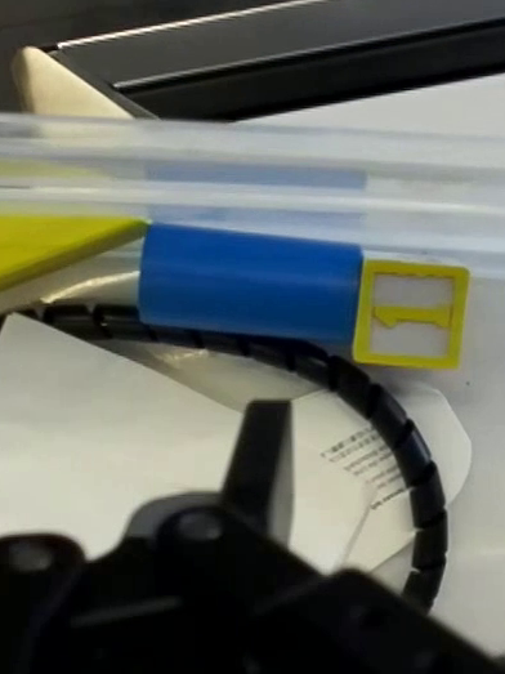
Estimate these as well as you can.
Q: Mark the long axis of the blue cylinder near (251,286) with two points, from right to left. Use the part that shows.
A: (359,297) and (140,274)
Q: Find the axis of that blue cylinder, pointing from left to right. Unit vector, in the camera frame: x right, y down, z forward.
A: (0.99, 0.10, -0.09)
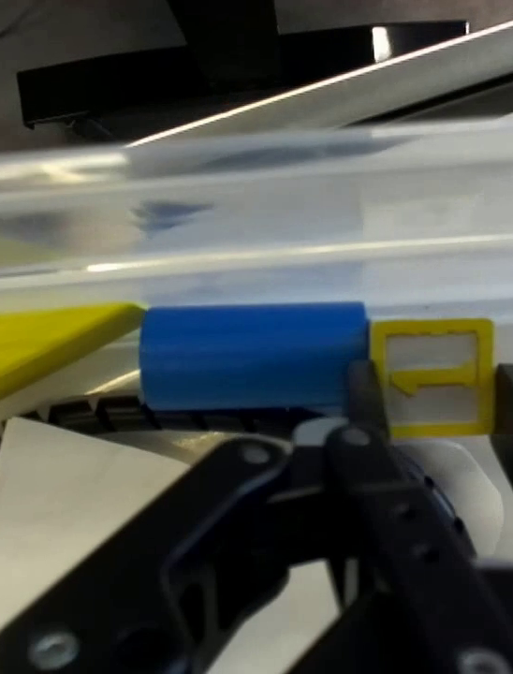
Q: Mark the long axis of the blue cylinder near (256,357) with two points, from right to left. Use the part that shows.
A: (370,354) and (139,361)
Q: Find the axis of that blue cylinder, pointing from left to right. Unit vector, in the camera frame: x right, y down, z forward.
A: (0.99, -0.03, -0.12)
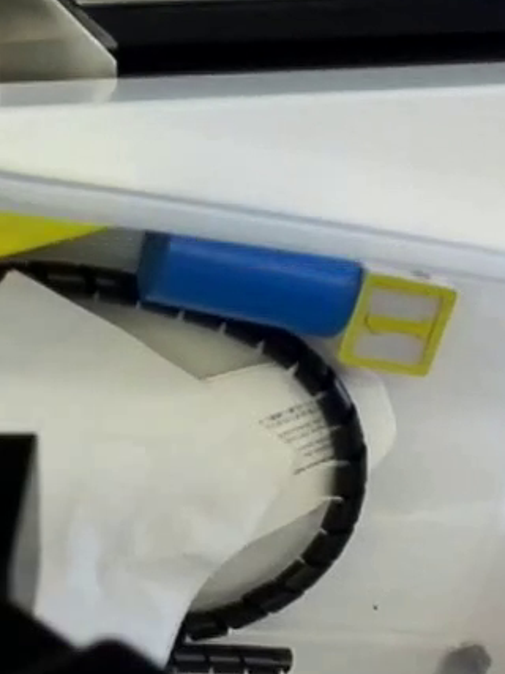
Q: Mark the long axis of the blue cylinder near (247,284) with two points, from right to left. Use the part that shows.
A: (356,306) and (139,262)
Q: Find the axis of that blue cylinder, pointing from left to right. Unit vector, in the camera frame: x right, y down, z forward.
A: (0.93, 0.18, 0.33)
